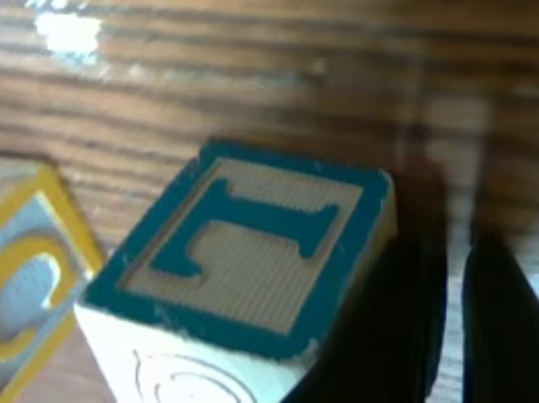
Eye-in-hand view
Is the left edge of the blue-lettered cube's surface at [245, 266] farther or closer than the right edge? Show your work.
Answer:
Normal (right, down, forward): x=-0.21, y=-0.62, z=-0.75
Result: Farther.
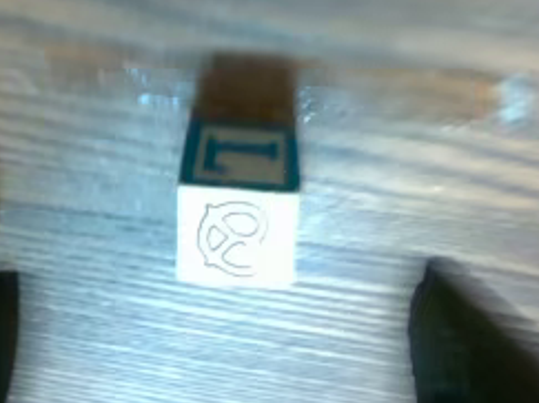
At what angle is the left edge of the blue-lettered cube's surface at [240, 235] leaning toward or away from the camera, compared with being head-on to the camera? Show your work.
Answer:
Normal (right, down, forward): x=0.05, y=0.57, z=-0.82
Result: 1 degree toward.
